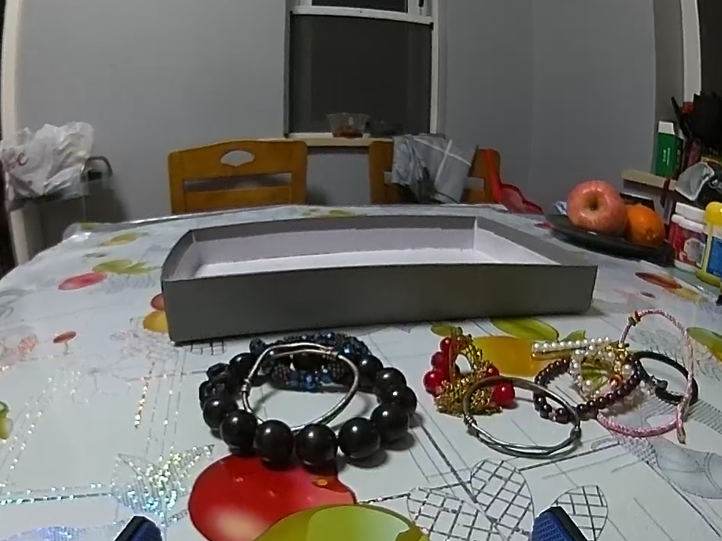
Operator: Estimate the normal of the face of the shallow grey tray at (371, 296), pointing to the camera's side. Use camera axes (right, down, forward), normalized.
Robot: [0.26, 0.32, -0.91]
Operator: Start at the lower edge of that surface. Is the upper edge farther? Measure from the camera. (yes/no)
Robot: no
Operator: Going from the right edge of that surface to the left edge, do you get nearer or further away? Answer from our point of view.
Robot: nearer
